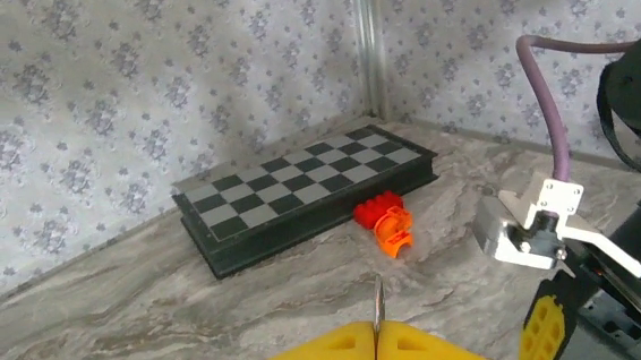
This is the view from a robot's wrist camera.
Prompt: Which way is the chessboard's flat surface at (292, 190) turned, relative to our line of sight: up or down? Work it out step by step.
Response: Normal (right, down, forward): [-0.15, -0.87, -0.47]
Result: Up

